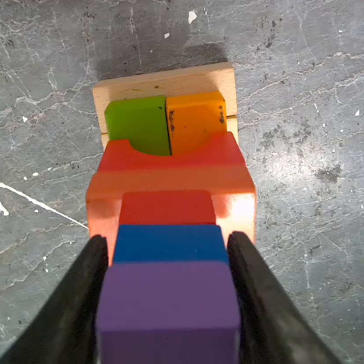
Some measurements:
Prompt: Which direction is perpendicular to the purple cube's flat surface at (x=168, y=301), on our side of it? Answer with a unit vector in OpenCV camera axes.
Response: (0.03, -0.78, -0.62)

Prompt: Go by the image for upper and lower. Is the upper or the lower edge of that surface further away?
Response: Upper.

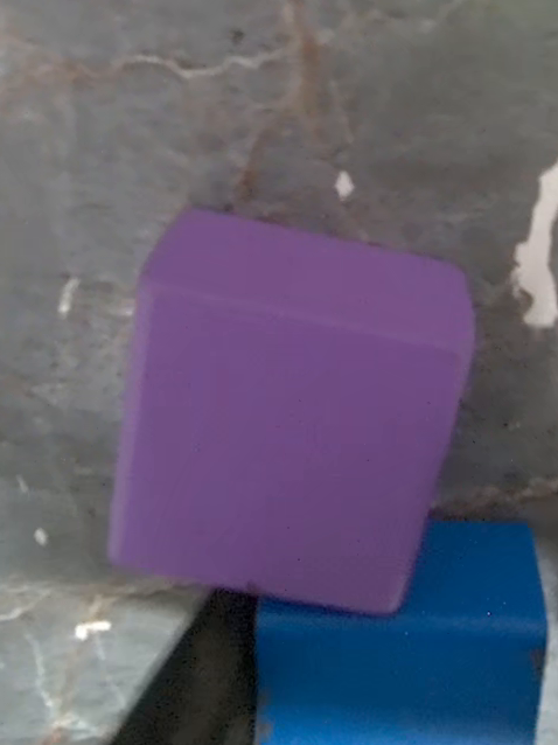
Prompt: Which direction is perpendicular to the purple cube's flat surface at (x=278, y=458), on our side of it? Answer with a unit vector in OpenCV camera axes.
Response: (-0.14, 0.56, -0.82)

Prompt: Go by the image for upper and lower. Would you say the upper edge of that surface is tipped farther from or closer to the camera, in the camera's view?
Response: Closer.

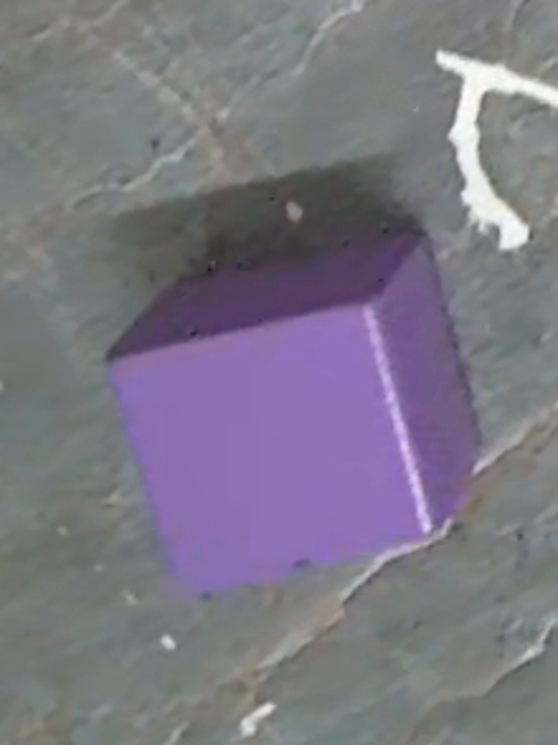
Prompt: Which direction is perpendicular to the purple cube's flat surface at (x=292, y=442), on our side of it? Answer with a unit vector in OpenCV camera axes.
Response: (-0.34, 0.50, -0.80)

